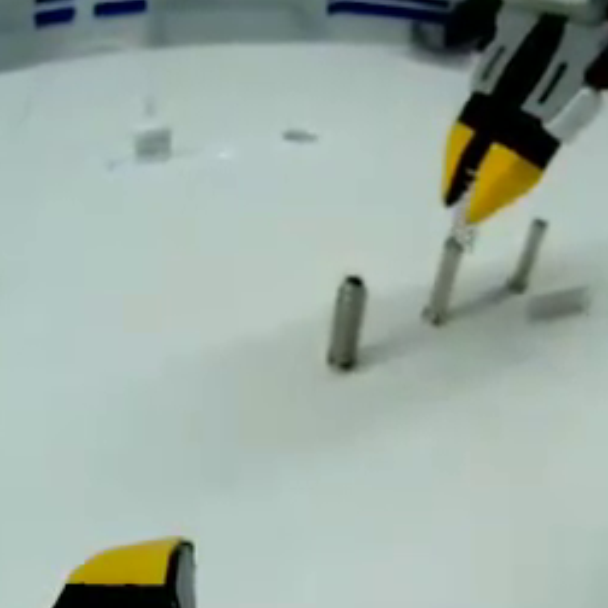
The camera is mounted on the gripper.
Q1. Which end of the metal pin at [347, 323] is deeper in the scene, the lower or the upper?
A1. Lower

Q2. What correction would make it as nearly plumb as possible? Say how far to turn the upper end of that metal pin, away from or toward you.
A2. Turn it 1 degree toward me

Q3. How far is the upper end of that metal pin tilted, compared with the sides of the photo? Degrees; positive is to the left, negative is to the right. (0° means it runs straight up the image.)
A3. -7

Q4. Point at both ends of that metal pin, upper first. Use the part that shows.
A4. [354, 276] and [341, 370]

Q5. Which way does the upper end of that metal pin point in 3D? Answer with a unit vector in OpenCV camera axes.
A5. (0.05, -0.79, -0.61)

